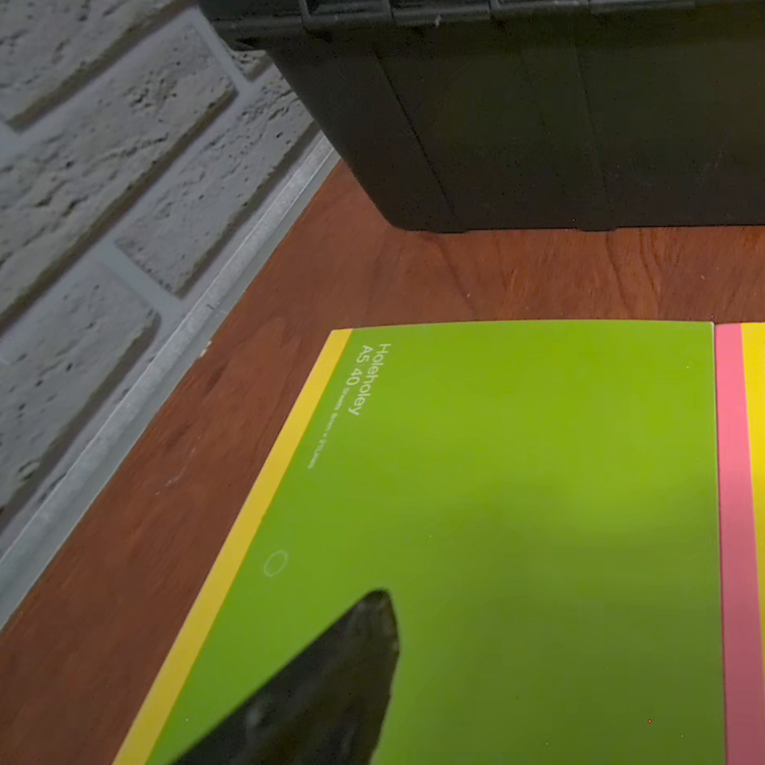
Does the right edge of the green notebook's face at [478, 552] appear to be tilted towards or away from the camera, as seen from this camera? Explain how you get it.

Normal (right, down, forward): (-0.49, -0.55, -0.68)
Result: Towards the camera

